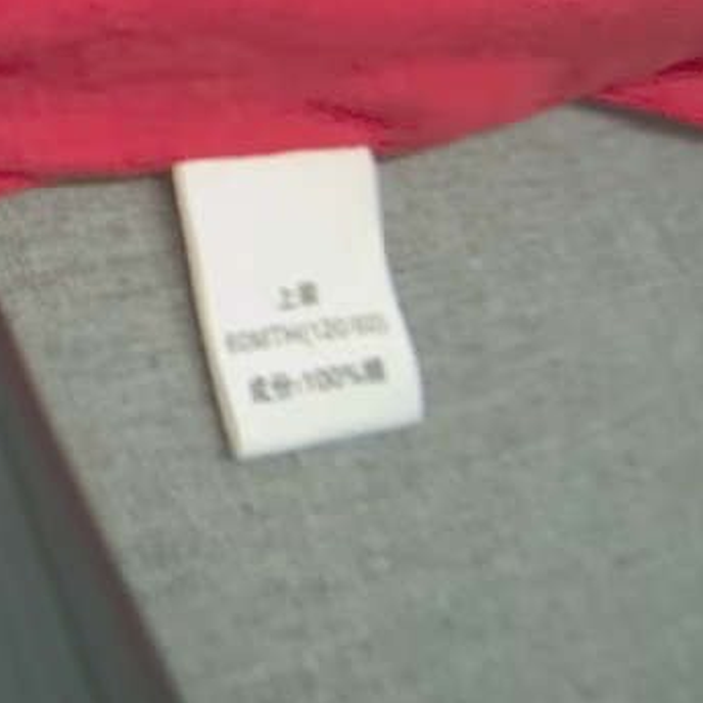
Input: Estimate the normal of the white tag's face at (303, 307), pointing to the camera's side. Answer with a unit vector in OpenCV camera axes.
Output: x=0.62, y=-0.12, z=-0.78
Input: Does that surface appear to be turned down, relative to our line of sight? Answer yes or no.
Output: No.
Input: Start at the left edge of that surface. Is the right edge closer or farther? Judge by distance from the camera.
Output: Farther.
